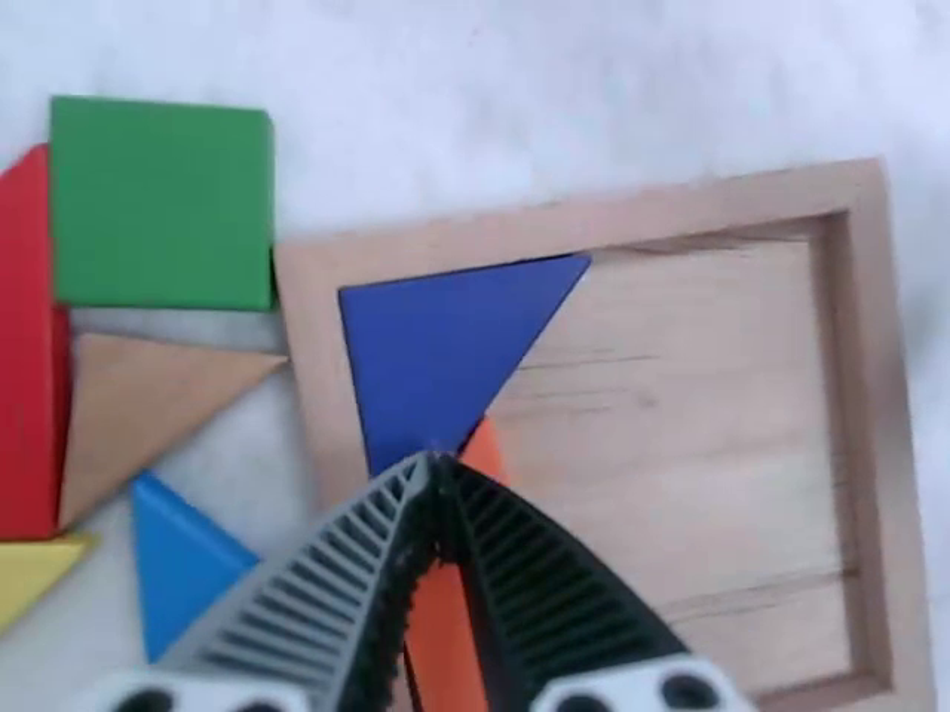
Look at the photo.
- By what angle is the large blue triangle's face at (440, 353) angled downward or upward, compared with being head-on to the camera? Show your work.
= Normal (right, down, forward): [0.13, 0.08, -0.99]
Result: downward by 4°
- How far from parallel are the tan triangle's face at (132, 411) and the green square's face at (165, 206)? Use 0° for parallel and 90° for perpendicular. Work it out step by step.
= Normal (right, down, forward): [0.14, 0.10, -0.99]
Other normal: [0.11, 0.06, -0.99]
Result: 3°
